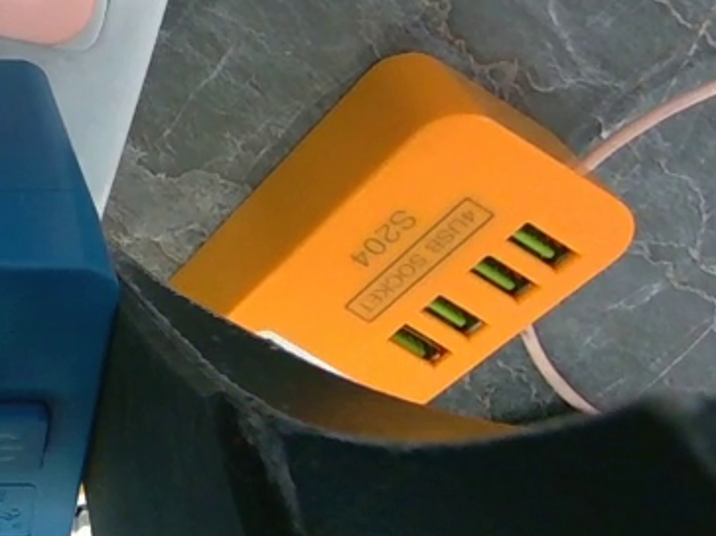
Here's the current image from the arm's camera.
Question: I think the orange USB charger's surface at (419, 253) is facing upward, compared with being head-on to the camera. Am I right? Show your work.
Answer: Normal (right, down, forward): (0.24, 0.56, -0.79)
Result: no

